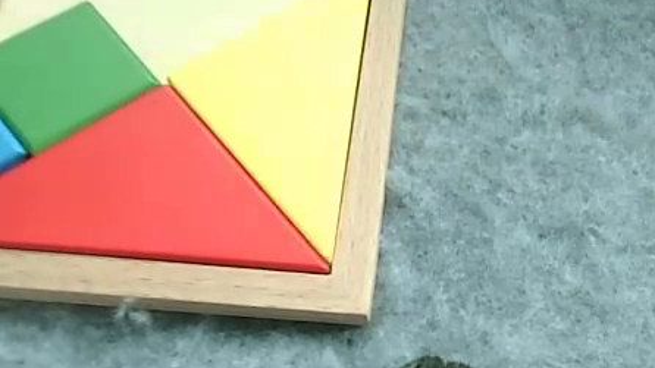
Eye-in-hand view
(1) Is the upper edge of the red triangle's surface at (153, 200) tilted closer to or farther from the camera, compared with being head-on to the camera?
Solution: Farther.
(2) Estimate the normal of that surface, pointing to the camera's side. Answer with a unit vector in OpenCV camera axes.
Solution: [-0.06, -0.47, -0.88]
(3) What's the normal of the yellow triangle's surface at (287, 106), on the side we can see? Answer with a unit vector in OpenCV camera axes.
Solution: [-0.06, -0.47, -0.88]
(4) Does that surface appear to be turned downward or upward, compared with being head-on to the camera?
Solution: Up.
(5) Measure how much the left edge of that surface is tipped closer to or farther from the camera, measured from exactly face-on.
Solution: Farther by 7°.
